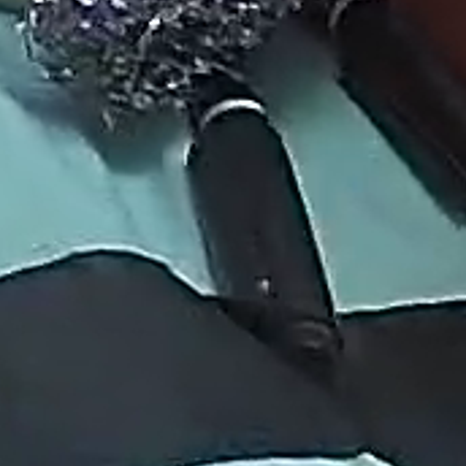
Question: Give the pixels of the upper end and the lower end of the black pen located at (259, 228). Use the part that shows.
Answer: (213, 80) and (303, 376)

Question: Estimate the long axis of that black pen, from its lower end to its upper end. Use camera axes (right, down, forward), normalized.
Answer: x=-0.18, y=-0.62, z=0.77

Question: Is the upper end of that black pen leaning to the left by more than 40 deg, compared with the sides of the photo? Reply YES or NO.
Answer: NO

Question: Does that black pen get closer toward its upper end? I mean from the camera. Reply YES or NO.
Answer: NO

